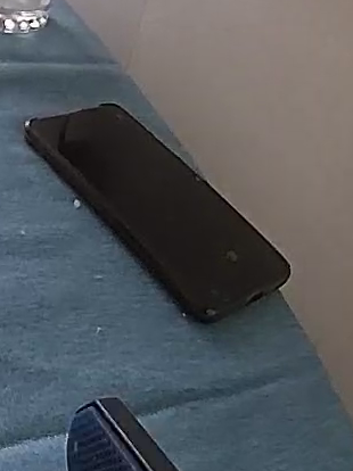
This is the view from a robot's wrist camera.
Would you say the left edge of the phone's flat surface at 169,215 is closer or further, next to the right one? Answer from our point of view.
Closer
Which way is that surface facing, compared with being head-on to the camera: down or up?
Up
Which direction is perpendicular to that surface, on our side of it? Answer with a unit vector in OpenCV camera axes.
(0.32, -0.74, -0.60)
